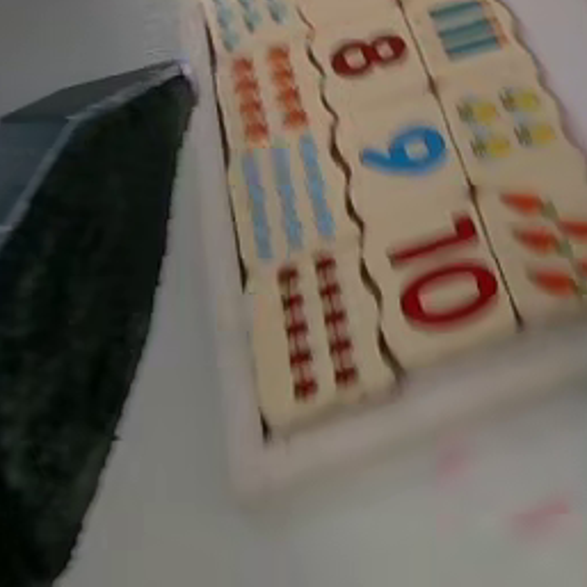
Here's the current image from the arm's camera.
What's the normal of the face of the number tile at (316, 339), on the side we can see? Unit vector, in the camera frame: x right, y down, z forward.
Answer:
[-0.28, -0.47, -0.83]
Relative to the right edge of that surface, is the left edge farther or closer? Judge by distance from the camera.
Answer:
farther
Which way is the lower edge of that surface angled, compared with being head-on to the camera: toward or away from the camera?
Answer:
toward
